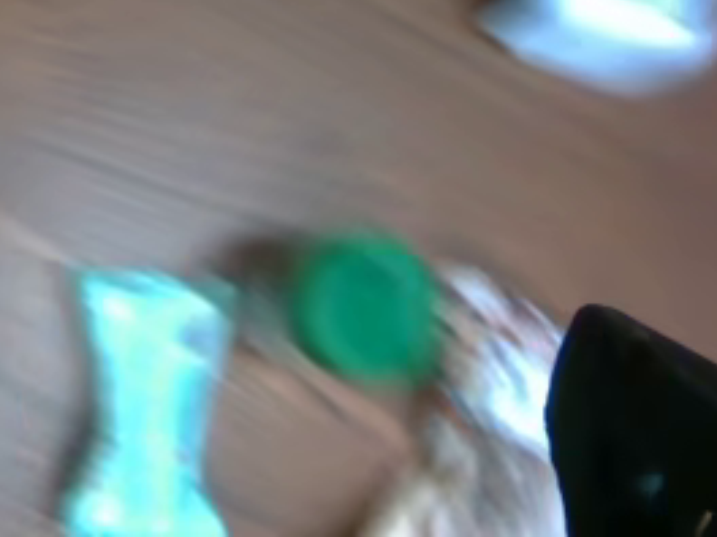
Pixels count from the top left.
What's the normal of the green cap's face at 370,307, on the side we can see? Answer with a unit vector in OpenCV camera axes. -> [0.49, 0.01, -0.87]
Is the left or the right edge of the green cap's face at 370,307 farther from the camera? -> Right.
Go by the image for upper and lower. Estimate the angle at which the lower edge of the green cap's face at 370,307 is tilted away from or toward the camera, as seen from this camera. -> Away by 3°.
